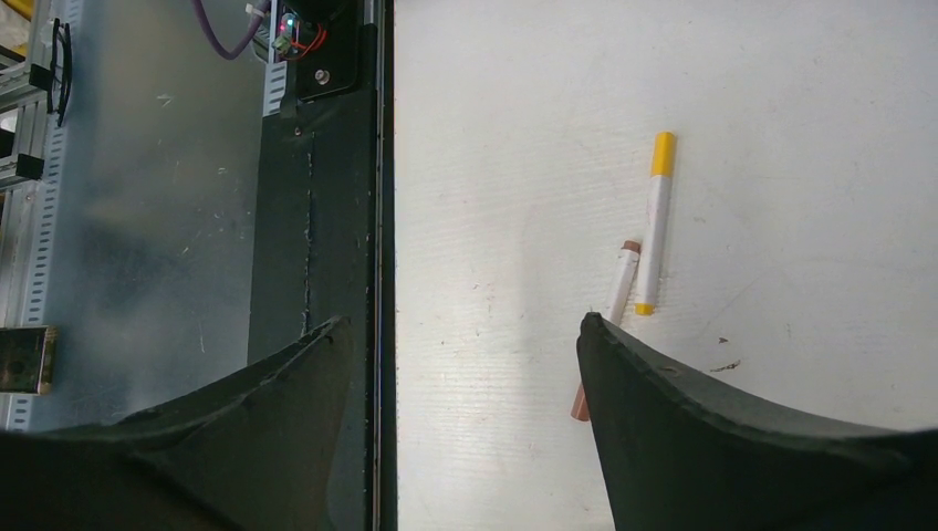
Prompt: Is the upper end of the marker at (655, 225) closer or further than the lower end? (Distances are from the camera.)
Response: Further

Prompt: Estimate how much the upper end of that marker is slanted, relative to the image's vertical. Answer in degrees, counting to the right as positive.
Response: 7

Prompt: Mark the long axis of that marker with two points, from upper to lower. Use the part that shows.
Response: (667, 132) and (644, 315)

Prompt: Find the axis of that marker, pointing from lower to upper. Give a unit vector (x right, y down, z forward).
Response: [0.16, -0.98, 0.09]

